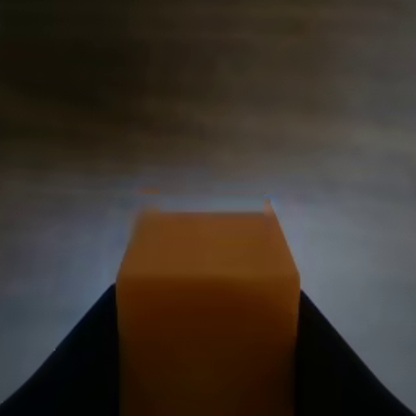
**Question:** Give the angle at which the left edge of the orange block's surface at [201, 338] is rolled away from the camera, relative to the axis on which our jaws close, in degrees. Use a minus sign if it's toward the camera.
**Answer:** -6

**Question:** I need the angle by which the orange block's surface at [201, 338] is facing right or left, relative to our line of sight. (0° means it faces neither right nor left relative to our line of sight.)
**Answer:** right by 3 deg

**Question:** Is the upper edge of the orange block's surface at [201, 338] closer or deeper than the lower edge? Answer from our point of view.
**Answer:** closer

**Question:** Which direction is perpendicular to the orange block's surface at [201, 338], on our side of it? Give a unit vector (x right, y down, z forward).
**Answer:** (0.06, 0.25, -0.97)

